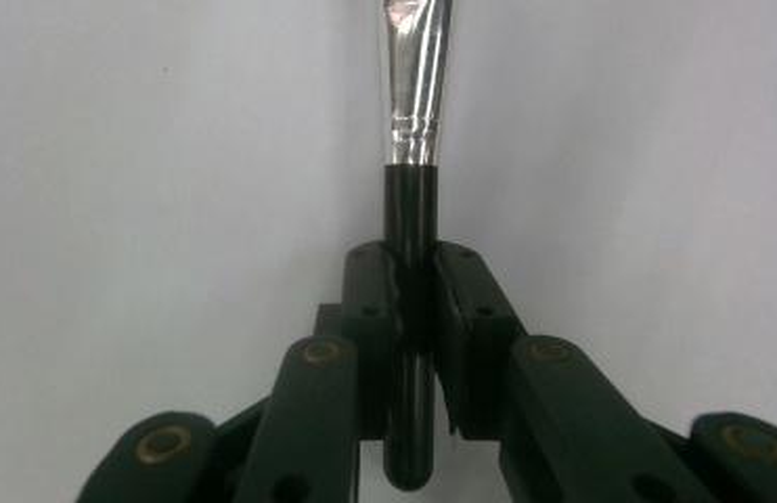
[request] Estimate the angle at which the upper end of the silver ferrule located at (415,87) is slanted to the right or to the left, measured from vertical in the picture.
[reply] right by 2°
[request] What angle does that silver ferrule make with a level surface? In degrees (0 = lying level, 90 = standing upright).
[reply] 6°
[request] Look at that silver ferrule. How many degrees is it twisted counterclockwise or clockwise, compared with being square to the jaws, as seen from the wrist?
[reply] CW by 1°
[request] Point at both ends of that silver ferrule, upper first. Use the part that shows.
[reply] (418,0) and (412,164)
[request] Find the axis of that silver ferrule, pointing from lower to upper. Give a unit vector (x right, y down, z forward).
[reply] (0.03, -0.99, -0.11)
